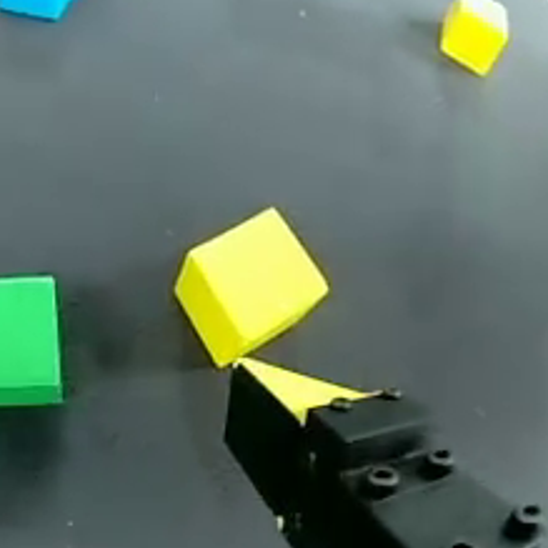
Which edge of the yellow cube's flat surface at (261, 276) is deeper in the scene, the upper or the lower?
the upper edge
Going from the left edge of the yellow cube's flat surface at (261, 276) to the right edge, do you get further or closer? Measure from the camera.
further
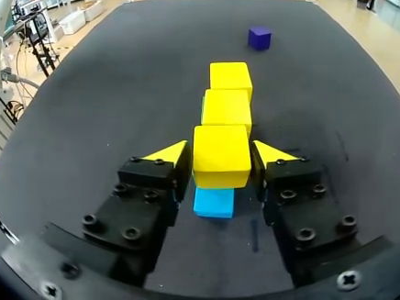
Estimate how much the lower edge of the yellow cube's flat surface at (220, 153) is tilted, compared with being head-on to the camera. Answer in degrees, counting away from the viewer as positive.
-27
